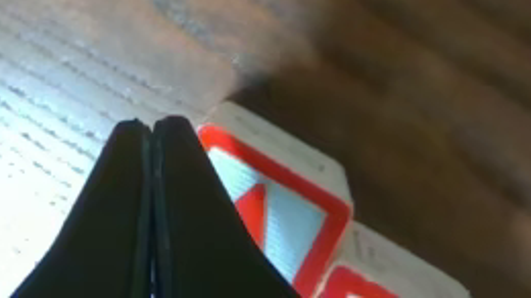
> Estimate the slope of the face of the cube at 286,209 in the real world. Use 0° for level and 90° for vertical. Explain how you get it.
Normal (right, down, forward): [0.06, -0.09, -0.99]
Up: [-0.06, 0.20, -0.98]
Result: 18°
